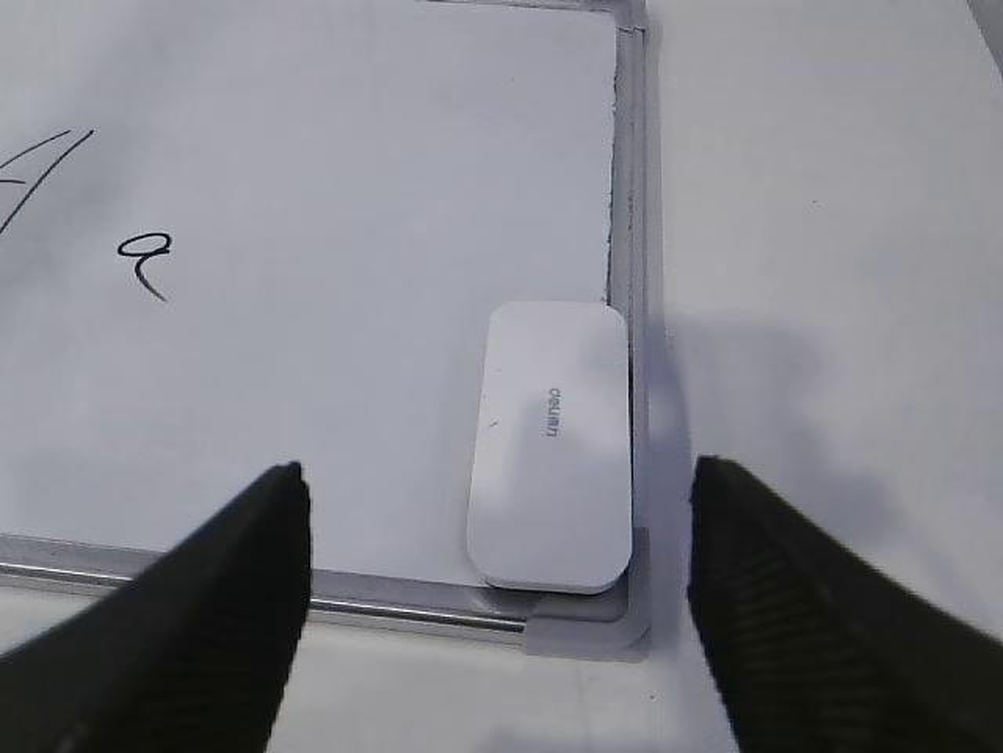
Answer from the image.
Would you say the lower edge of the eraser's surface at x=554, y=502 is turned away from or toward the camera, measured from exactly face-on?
toward
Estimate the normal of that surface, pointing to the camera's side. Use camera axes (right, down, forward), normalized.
[-0.03, -0.47, -0.88]
